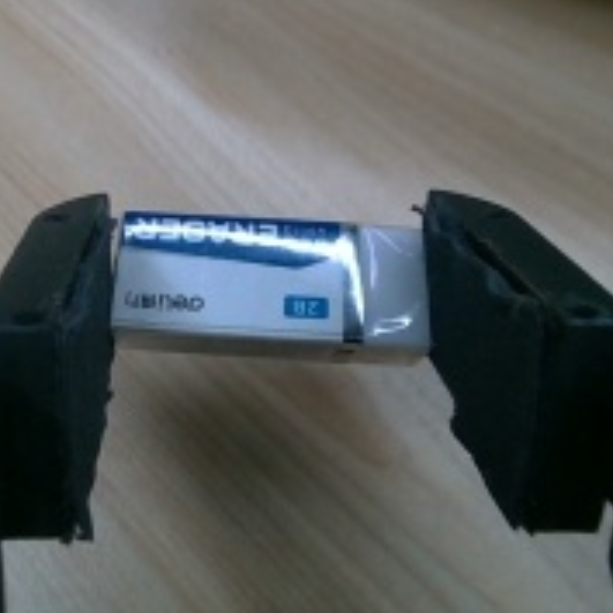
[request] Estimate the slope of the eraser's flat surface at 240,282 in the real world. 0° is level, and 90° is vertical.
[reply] 1 degree
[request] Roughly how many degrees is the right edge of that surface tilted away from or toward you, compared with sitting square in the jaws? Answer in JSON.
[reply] {"direction": "toward", "degrees": 3}
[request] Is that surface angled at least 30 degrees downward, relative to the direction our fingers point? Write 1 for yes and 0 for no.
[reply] 0
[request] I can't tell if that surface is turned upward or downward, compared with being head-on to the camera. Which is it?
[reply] up
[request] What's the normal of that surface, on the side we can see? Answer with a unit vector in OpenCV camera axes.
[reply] (0.08, -0.34, -0.94)
